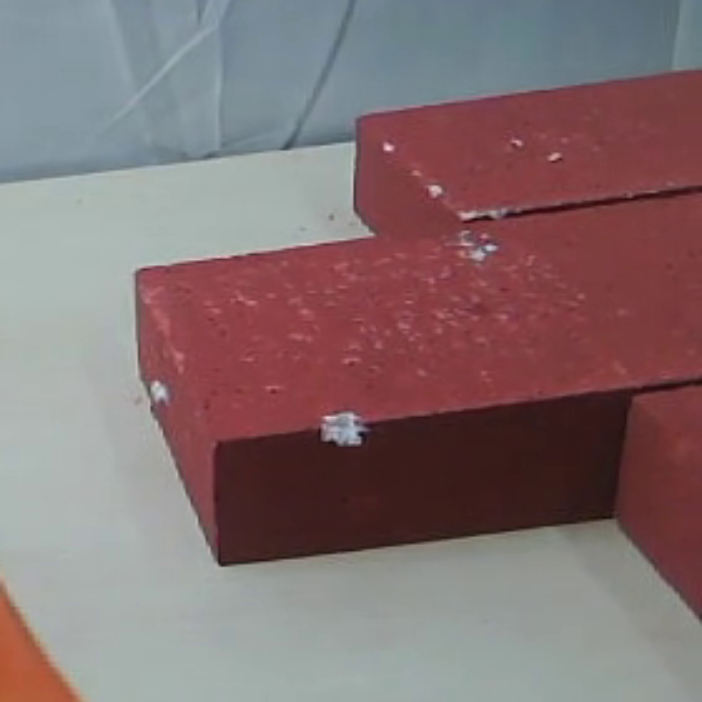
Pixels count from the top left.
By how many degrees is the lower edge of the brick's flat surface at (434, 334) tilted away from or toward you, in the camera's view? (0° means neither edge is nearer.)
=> toward me by 60 degrees
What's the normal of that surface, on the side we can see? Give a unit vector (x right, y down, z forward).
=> [0.04, -0.86, -0.51]
